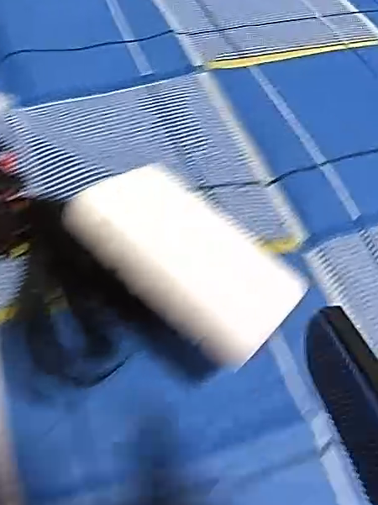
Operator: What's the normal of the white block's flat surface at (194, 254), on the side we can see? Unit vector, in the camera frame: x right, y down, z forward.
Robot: (0.28, -0.70, -0.66)
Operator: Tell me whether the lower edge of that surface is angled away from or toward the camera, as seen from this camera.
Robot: toward the camera
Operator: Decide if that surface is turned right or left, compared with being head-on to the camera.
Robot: right
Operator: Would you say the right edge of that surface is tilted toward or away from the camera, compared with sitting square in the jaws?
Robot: away from the camera
